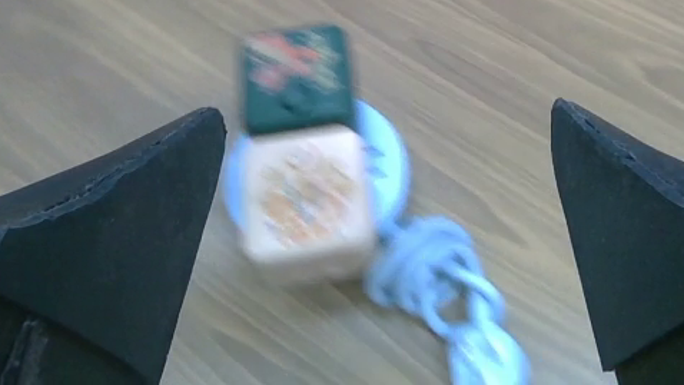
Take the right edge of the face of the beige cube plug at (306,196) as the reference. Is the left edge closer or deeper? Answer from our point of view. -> Deeper
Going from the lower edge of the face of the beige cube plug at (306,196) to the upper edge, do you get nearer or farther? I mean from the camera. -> Farther
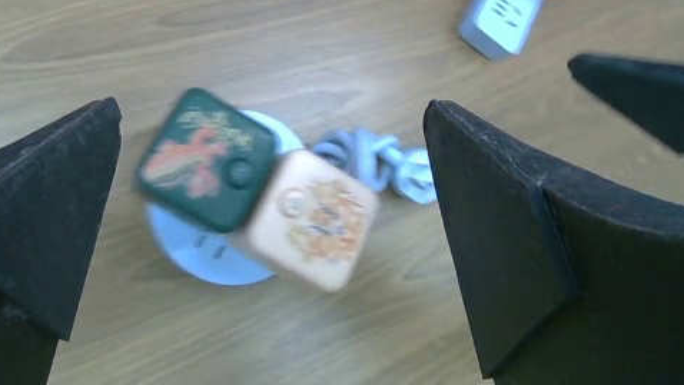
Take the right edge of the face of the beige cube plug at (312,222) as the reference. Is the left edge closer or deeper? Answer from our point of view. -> Closer
